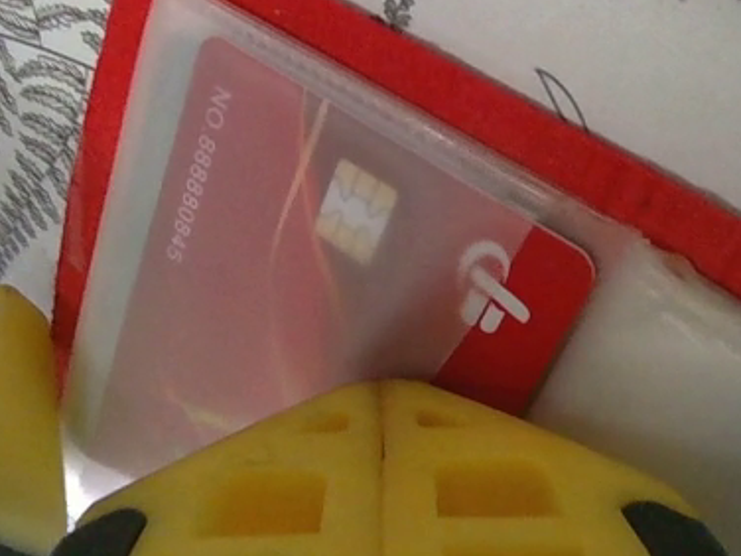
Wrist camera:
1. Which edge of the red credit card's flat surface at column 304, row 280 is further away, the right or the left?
Left.
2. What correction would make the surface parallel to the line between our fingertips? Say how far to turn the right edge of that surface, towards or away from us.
Turn it 31° away from us.
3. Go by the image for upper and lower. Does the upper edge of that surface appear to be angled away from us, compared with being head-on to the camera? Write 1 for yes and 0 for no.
0
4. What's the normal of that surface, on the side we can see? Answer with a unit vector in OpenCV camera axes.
[-0.51, 0.35, -0.78]
